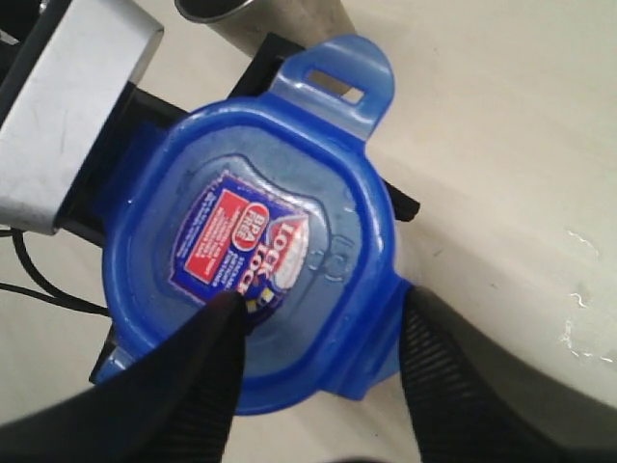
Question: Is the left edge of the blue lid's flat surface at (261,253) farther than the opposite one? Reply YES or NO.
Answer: YES

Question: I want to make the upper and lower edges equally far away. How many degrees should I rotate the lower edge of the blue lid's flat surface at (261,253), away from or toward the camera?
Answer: turn it away from the camera by 6°

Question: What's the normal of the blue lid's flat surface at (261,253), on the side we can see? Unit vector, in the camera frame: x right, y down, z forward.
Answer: (-0.38, -0.14, -0.91)

